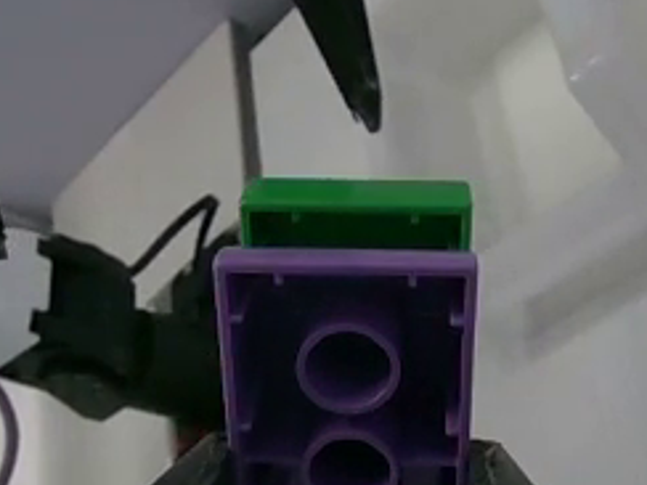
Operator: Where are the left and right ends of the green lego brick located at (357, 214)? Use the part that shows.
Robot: (242, 214) and (471, 214)
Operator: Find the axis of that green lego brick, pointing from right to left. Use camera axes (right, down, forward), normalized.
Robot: [-1.00, 0.00, 0.01]
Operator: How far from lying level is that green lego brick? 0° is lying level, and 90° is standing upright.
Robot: 49 degrees
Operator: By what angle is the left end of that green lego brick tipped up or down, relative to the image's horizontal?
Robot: 0 degrees
